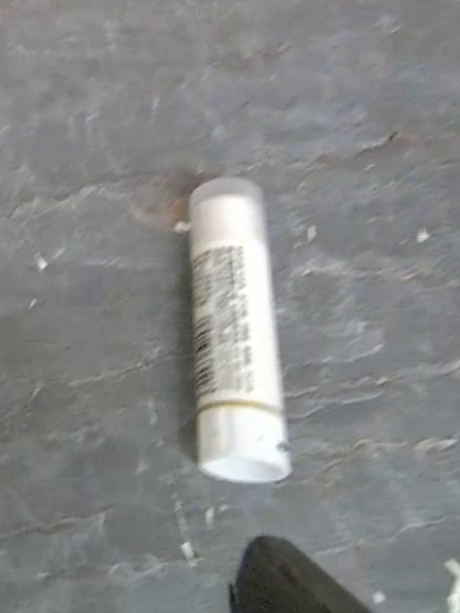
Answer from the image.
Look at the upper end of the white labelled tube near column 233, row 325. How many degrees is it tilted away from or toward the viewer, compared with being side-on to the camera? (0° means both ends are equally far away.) 26 degrees away
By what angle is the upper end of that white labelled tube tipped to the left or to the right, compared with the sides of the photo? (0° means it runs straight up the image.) 4 degrees left
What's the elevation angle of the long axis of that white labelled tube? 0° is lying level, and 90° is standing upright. 1 degree
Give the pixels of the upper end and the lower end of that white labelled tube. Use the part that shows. column 223, row 175 and column 243, row 484
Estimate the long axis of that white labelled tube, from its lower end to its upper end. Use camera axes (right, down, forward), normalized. [-0.03, -0.90, 0.44]
